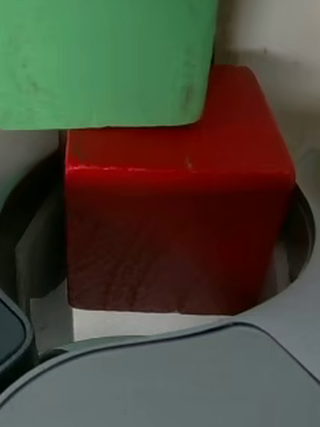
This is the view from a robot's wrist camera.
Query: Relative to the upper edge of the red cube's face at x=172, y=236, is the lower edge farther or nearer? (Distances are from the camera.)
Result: farther
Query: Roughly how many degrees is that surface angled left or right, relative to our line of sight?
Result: 6 degrees right
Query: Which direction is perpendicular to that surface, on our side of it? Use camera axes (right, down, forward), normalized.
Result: (0.06, 0.64, -0.76)
